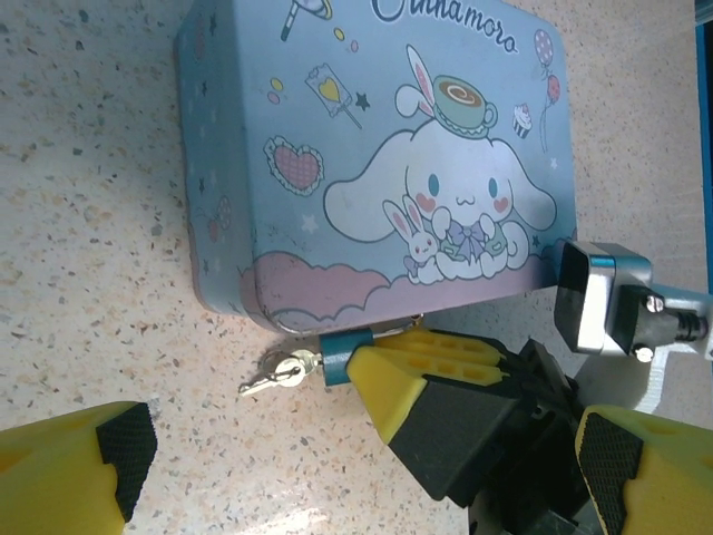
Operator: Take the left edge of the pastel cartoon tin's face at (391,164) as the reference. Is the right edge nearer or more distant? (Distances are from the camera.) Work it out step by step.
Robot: Normal (right, down, forward): [0.57, -0.03, -0.82]
Result: More distant
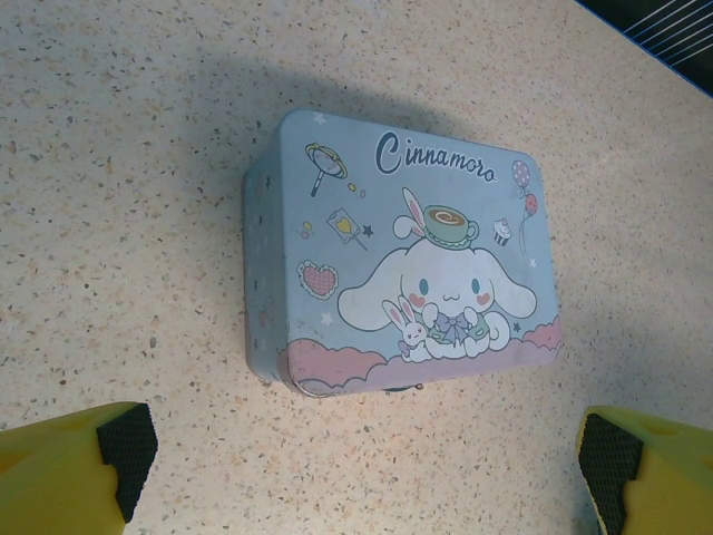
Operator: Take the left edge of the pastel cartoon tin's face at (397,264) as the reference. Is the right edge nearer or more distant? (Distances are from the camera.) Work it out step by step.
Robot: Normal (right, down, forward): [0.49, -0.14, -0.86]
Result: More distant
